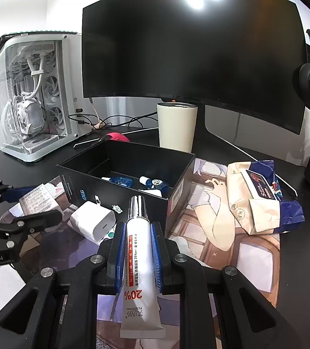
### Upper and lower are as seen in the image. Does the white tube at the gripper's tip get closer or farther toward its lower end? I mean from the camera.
closer

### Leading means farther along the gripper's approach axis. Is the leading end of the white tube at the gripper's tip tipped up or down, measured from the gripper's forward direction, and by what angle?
26° up

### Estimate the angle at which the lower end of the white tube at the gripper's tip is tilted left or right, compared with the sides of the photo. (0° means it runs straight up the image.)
1° right

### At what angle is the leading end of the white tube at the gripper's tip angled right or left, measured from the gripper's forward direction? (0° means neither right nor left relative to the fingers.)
1° left

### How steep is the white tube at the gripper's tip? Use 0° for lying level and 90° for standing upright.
5°

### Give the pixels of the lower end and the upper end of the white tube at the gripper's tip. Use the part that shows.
(x=141, y=339) and (x=137, y=196)

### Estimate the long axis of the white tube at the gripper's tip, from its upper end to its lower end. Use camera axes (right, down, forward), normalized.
x=0.10, y=0.59, z=-0.80

